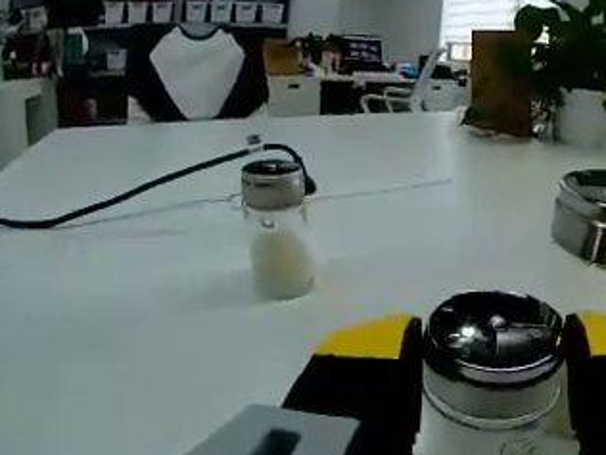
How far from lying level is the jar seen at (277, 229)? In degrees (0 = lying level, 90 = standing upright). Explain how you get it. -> Ends: upper (271, 159); lower (287, 298)
Axis, lower to upper (right, down, forward): [-0.06, -0.91, -0.40]
Up: [-0.06, -0.91, -0.40]
Result: 90°
